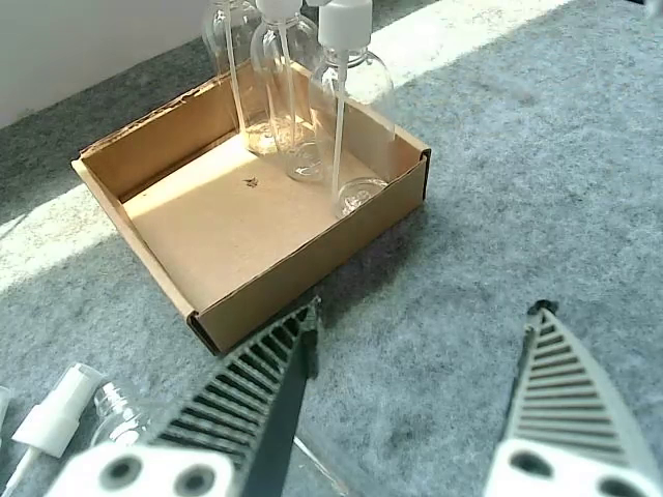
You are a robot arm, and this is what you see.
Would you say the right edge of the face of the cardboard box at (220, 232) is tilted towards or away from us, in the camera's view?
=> towards
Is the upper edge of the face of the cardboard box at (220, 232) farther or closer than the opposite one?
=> farther
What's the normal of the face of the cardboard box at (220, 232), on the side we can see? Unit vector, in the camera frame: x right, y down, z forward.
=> x=-0.12, y=-0.58, z=-0.80
